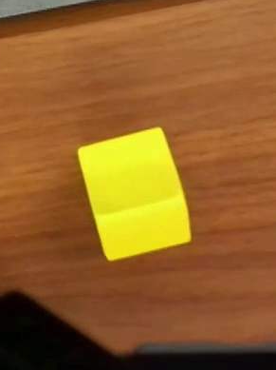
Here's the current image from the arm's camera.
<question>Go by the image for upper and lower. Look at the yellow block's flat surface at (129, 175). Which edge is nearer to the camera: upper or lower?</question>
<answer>Lower</answer>
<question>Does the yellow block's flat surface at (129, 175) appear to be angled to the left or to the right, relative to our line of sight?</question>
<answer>Left</answer>
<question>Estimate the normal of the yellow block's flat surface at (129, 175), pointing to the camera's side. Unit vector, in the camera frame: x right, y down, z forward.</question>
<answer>x=-0.12, y=-0.32, z=-0.94</answer>
